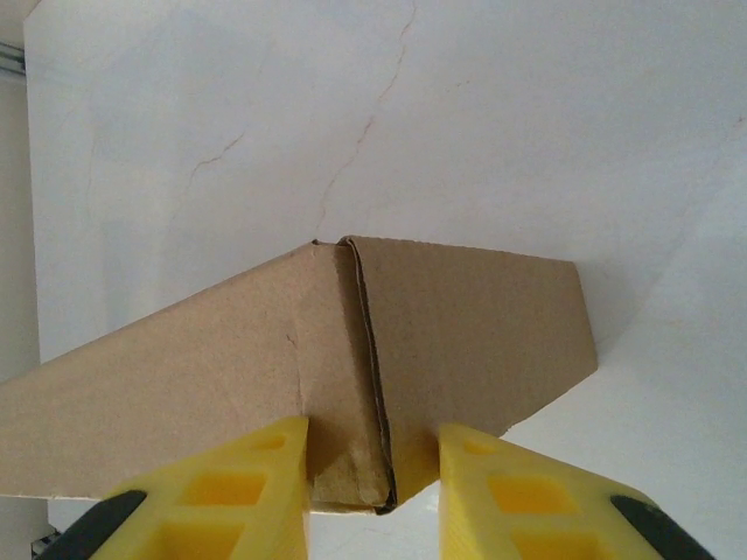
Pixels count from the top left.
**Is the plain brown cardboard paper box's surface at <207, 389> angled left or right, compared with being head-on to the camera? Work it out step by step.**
Normal (right, down, forward): [-0.62, -0.01, -0.79]
Result: left

